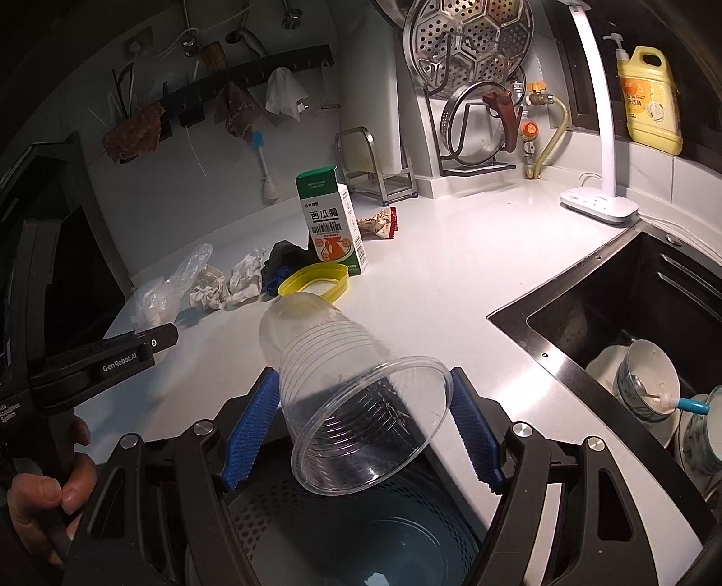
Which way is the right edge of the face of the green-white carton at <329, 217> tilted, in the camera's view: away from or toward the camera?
Toward.
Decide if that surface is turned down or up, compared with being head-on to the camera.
Down.
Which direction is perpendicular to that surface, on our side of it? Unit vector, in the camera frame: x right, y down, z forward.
x=-0.35, y=0.54, z=-0.76
